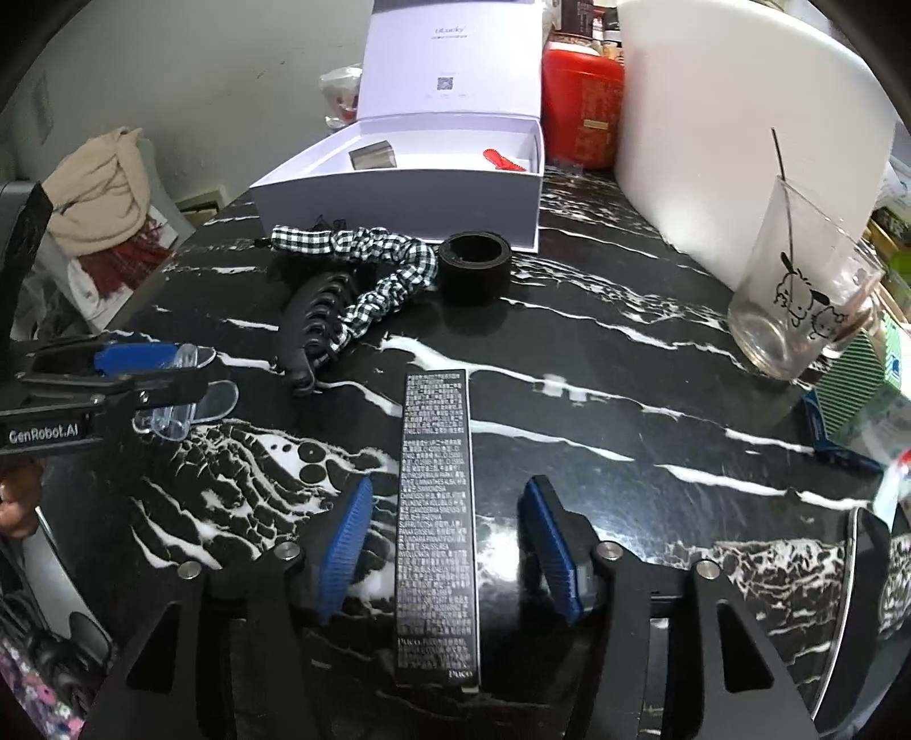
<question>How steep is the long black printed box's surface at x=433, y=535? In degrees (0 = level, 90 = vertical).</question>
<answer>1°</answer>
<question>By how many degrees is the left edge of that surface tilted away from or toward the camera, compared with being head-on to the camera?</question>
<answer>Away by 6°</answer>
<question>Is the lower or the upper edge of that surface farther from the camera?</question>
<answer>Upper</answer>
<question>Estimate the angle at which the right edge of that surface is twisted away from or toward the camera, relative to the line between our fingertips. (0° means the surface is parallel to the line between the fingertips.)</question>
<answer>Toward by 4°</answer>
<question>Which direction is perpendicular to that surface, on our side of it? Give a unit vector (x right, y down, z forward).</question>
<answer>(-0.04, -0.62, -0.78)</answer>
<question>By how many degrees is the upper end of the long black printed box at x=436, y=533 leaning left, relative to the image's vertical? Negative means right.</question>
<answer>0</answer>
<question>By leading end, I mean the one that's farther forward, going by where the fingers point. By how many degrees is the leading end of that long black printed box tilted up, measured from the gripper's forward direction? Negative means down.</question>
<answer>40</answer>
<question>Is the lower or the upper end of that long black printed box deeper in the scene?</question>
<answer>Upper</answer>
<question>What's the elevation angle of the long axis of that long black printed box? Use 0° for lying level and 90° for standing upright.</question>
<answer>0°</answer>
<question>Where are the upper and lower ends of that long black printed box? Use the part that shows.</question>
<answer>x=438, y=369 and x=436, y=694</answer>
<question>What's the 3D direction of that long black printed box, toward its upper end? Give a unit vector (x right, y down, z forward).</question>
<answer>(-0.01, -0.78, 0.62)</answer>
